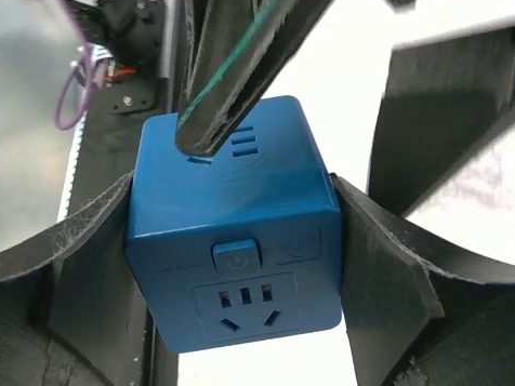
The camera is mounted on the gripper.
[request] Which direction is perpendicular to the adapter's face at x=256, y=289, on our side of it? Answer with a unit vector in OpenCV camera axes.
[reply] x=0.11, y=0.61, z=-0.78
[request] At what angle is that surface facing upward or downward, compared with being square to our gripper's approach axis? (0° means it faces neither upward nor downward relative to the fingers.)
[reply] up by 20°
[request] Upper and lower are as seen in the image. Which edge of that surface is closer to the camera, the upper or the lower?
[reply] upper
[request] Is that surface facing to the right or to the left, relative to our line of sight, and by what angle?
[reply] right by 9°
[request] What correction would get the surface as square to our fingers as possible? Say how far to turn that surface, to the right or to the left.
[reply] turn it left by 5°
